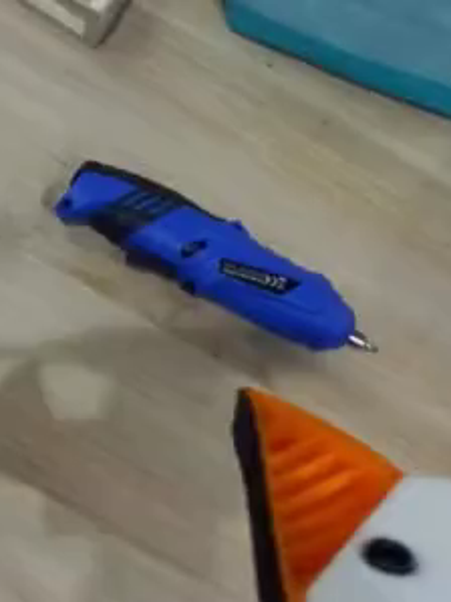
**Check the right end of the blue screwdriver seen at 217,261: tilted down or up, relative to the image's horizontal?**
Down

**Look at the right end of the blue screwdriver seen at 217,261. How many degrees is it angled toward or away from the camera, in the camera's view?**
Away by 6 deg

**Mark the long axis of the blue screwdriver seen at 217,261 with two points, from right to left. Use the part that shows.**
375,350 and 69,177

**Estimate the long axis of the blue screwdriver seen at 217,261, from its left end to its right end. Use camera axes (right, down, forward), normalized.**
x=0.85, y=0.50, z=0.14

